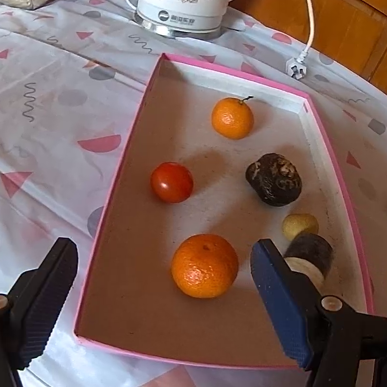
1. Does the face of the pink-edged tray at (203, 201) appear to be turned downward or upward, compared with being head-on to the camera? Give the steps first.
Normal (right, down, forward): (0.26, -0.59, -0.76)
Result: upward
